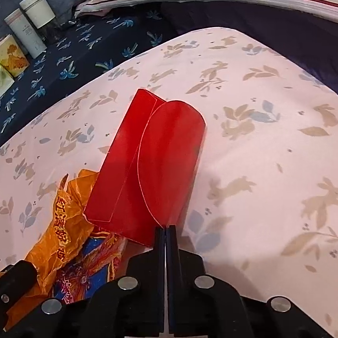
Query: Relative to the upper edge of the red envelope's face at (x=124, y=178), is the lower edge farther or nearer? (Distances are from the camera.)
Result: Nearer.
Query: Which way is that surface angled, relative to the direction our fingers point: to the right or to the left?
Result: Right.
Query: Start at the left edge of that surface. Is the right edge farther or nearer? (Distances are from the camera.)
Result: Farther.
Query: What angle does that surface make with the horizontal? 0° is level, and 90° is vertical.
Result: 52°.
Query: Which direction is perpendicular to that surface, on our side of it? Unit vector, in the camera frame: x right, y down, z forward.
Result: [0.45, -0.18, -0.87]
